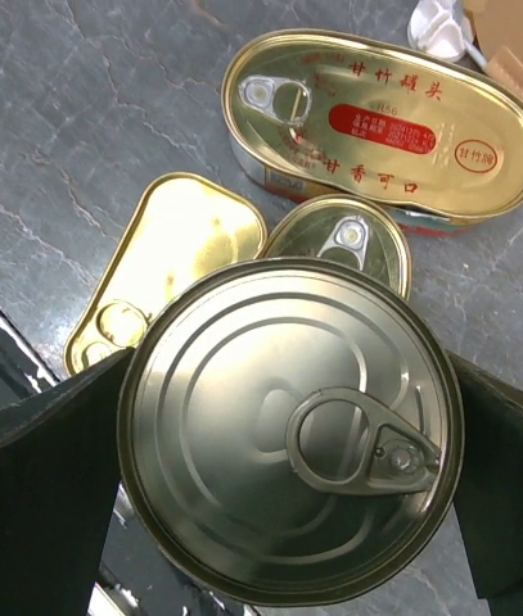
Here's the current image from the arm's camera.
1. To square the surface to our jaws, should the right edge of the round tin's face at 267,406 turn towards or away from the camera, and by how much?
turn it away from the camera by 1 deg
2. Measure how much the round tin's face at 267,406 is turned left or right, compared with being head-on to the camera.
left by 3 deg
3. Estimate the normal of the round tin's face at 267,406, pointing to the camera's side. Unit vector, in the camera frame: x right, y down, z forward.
(-0.07, -0.12, -0.99)
